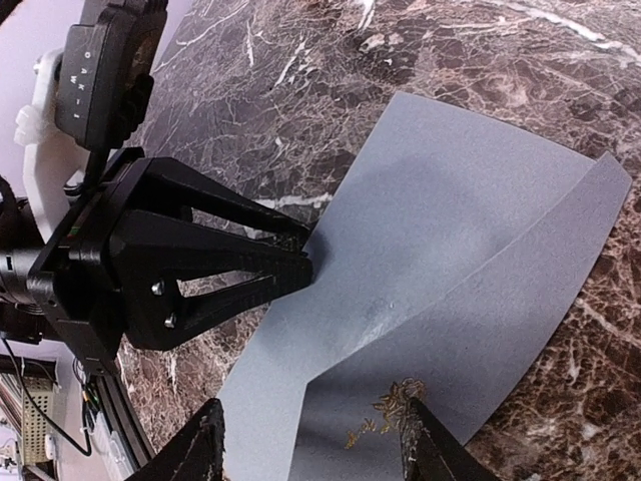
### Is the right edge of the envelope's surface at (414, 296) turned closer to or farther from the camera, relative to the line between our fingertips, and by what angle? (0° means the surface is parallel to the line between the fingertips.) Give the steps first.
Normal (right, down, forward): [-0.63, -0.25, -0.73]
Line between the fingertips: [1.00, -0.01, 0.02]
Result: closer to the camera by 40 degrees

